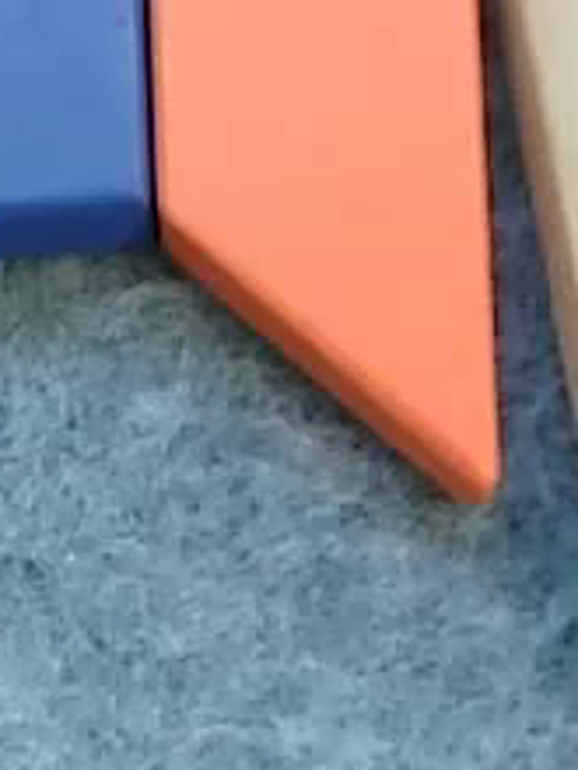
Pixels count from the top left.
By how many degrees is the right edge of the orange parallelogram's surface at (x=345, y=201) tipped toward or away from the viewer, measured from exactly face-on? Away by 3 degrees.
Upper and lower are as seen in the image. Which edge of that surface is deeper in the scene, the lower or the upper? Upper.
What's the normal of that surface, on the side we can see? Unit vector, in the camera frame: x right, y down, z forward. (0.03, -0.31, -0.95)
